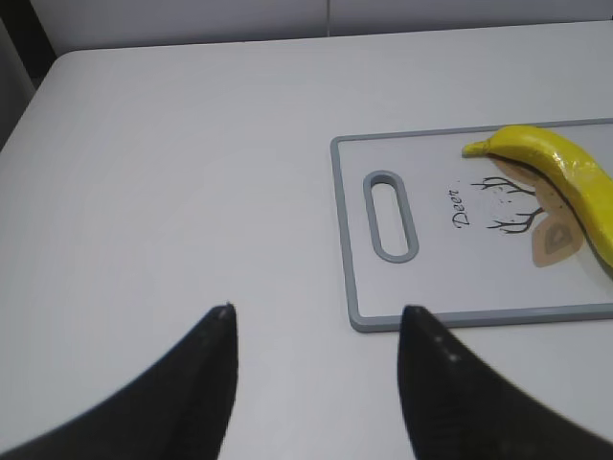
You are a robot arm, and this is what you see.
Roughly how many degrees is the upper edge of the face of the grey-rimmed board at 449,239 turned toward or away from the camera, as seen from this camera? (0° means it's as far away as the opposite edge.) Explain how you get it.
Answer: Normal (right, down, forward): x=-0.07, y=-0.62, z=-0.78
Result: away by 38 deg
